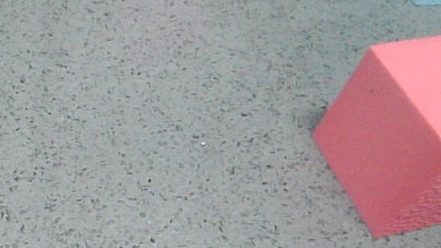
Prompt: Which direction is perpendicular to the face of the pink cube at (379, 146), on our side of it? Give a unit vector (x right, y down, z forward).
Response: [-0.88, 0.13, -0.45]

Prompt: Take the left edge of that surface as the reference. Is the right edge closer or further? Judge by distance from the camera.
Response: closer

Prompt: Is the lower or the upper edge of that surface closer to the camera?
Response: upper

